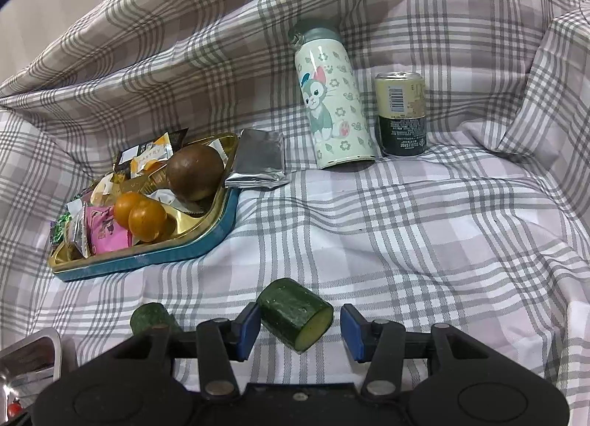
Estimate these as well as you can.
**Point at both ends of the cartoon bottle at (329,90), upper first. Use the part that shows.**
(309,17) and (346,165)

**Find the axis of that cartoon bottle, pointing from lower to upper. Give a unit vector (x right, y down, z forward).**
(-0.19, -0.98, 0.01)

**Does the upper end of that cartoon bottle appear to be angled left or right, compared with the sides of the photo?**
Left.

